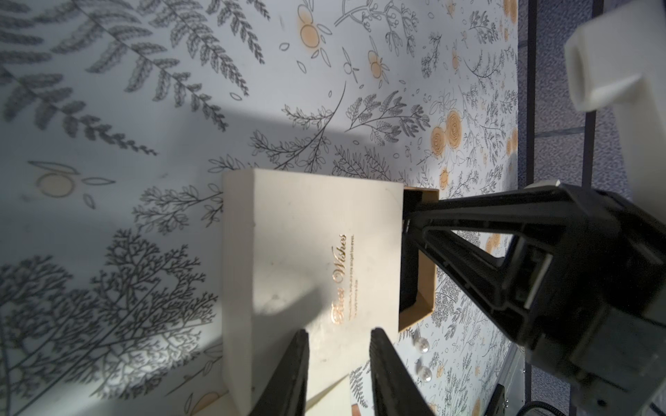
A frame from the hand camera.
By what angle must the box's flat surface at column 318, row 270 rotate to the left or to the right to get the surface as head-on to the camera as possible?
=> Turn it 38° to the left.
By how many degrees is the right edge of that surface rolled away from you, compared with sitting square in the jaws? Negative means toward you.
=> 40
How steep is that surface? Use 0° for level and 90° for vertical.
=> 1°.
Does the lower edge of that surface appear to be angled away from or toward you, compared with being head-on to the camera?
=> Away from me.
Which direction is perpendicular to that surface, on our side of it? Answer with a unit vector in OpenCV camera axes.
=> x=0.64, y=0.07, z=-0.77
